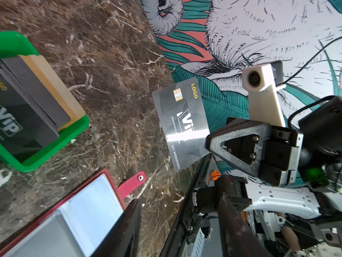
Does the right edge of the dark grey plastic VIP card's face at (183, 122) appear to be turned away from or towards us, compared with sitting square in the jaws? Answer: Away
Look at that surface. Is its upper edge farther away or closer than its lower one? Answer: Closer
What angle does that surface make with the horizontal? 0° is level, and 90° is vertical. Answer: 45°
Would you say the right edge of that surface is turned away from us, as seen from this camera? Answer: Yep
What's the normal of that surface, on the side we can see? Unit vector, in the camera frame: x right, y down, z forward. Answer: x=0.37, y=0.17, z=-0.91
